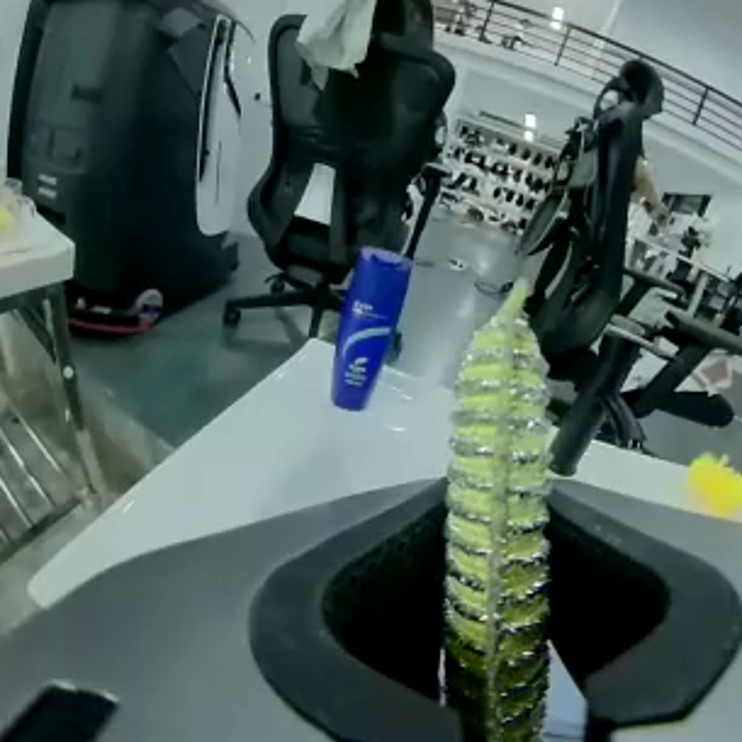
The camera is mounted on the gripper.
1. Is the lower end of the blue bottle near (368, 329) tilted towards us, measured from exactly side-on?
No
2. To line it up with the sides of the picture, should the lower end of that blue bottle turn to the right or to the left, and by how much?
Turn it 15° right
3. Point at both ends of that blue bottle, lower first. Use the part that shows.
(348, 409) and (389, 251)
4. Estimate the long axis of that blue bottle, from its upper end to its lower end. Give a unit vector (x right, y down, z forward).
[-0.21, 0.80, 0.56]
